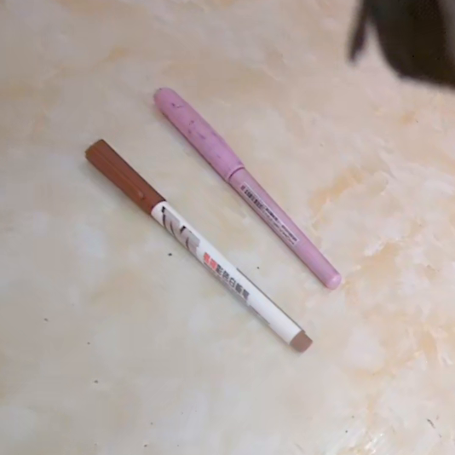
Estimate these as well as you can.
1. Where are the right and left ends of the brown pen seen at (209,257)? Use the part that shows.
(307,348) and (90,145)
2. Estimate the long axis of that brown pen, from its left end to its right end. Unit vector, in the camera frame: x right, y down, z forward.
x=0.67, y=0.66, z=-0.33
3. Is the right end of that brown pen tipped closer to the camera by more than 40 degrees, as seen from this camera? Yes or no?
No
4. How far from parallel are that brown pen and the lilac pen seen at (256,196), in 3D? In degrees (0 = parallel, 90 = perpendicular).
4 degrees
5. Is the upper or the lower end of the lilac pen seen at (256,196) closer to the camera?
The lower end
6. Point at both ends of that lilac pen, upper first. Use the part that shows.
(158,89) and (338,286)
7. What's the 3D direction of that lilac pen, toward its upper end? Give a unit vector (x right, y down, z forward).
x=-0.62, y=-0.70, z=0.34
